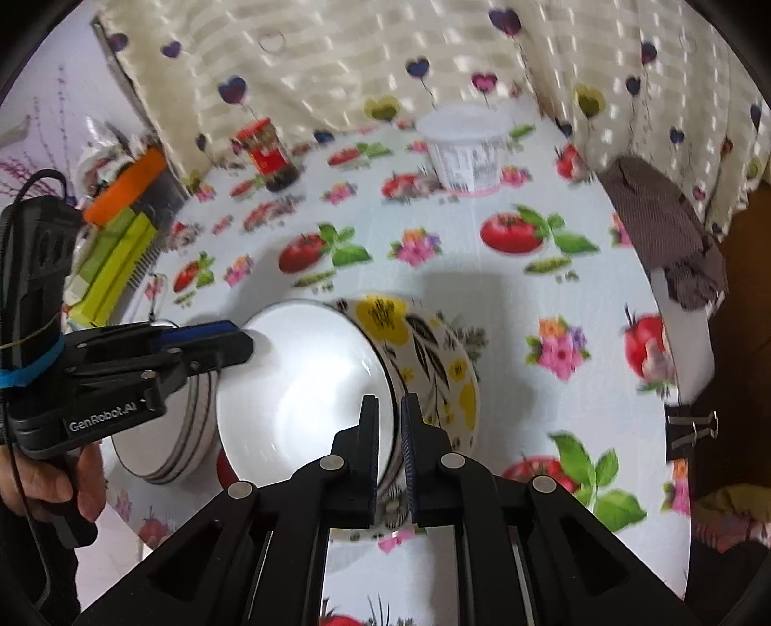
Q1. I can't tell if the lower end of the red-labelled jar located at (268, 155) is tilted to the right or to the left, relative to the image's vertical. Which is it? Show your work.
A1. Ends: lower (287, 187); upper (249, 124)
Result: to the right

